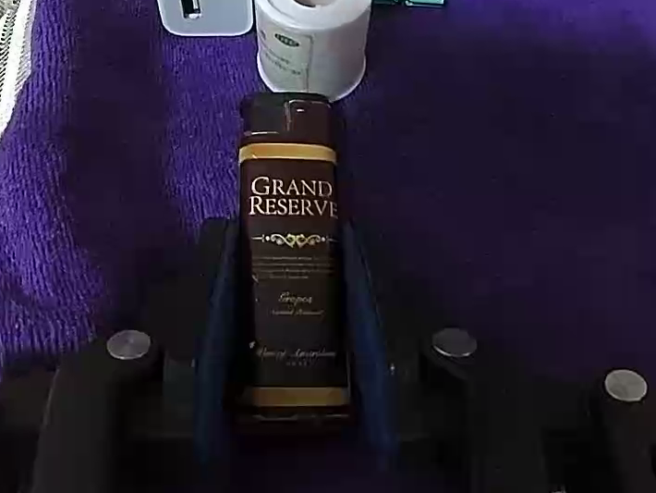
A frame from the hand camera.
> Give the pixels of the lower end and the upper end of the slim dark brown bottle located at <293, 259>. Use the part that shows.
<302, 425> and <285, 90>
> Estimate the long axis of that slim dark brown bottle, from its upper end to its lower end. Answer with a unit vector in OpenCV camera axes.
[0.08, 0.94, -0.34]
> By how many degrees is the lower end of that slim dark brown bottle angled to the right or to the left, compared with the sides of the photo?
Right by 3°.
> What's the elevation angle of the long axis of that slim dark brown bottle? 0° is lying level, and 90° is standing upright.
2°.
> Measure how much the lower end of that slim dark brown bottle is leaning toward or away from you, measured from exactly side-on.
Toward by 21°.
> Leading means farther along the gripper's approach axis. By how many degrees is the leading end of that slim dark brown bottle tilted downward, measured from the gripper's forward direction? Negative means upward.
-39
